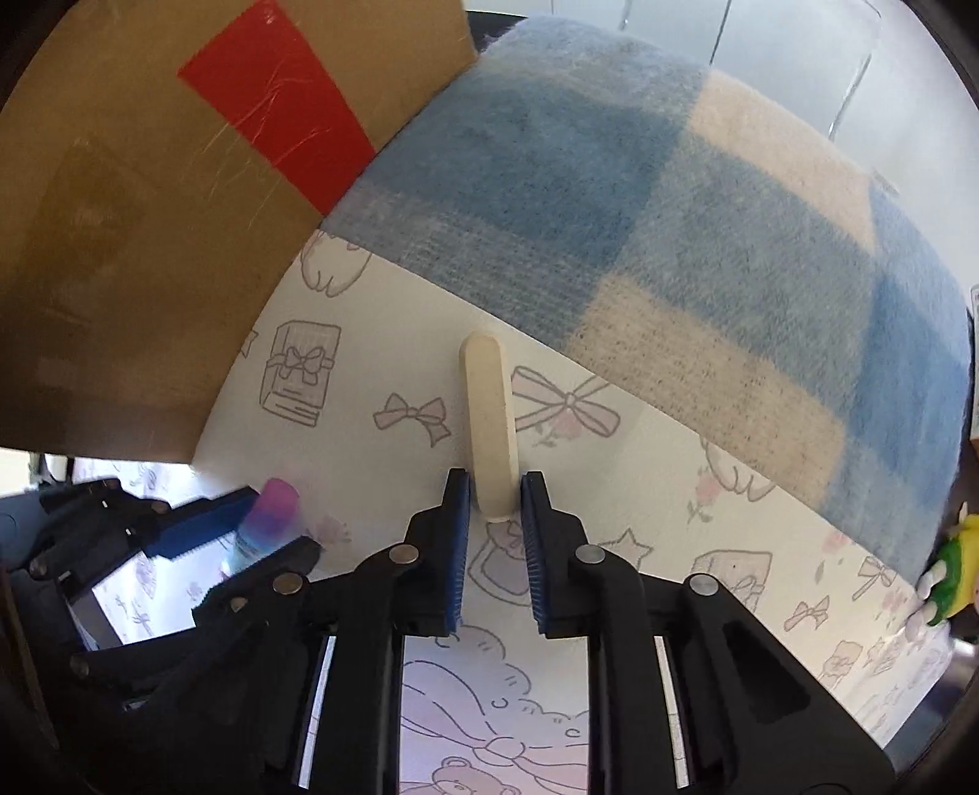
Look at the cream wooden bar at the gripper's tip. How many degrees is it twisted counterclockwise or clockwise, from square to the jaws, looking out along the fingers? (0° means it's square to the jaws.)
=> Counterclockwise by 6°.
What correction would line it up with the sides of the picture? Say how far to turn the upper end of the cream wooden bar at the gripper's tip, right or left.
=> Turn it right by 5°.
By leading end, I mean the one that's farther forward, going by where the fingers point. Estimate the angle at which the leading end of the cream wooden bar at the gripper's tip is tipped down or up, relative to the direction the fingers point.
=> Up by 65°.
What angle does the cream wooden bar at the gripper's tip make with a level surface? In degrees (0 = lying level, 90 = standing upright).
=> 1°.
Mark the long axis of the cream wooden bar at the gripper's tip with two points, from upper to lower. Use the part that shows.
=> (481, 330) and (499, 522)
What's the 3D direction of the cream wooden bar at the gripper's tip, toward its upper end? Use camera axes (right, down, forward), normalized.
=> [-0.09, -0.98, 0.15]
